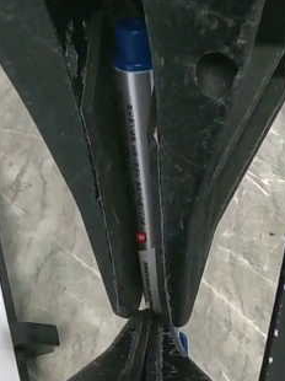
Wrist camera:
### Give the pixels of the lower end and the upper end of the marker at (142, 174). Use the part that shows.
(151, 313) and (132, 19)

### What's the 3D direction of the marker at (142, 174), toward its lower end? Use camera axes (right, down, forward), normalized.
[0.05, 0.86, 0.51]

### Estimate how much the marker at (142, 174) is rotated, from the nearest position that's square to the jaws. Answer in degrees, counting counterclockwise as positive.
1

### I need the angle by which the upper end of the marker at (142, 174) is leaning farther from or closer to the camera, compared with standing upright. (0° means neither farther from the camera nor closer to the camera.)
Farther by 22°

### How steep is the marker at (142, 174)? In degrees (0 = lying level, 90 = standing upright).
58°

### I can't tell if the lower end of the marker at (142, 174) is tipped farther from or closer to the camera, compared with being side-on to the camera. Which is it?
Farther

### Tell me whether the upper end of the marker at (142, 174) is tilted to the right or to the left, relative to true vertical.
Left

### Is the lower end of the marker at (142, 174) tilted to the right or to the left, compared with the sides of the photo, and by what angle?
Right by 4°

